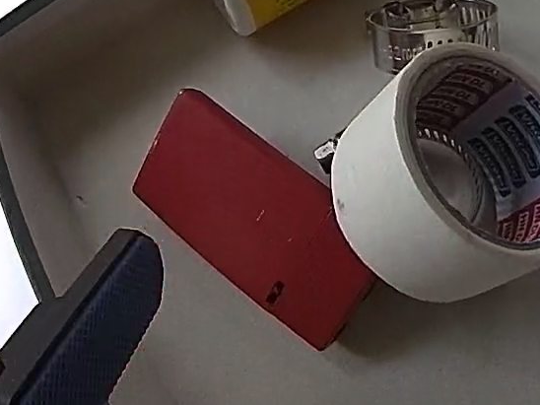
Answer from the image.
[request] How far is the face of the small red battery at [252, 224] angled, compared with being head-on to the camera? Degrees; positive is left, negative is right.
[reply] 27
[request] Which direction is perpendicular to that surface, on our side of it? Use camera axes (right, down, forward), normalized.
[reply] (-0.43, 0.04, -0.90)
